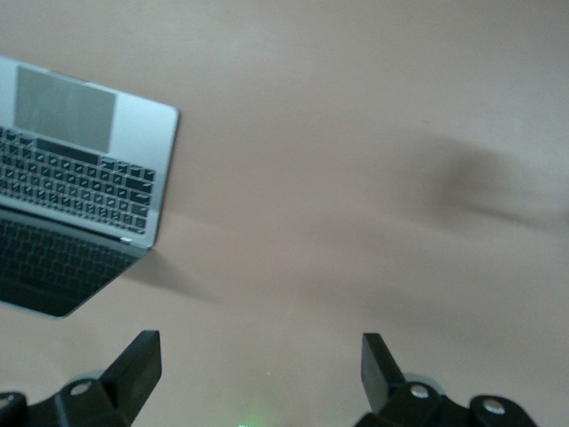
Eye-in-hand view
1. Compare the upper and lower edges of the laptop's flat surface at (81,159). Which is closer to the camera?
the upper edge
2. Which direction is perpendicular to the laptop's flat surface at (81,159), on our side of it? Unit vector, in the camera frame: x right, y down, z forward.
[-0.06, 0.26, -0.96]
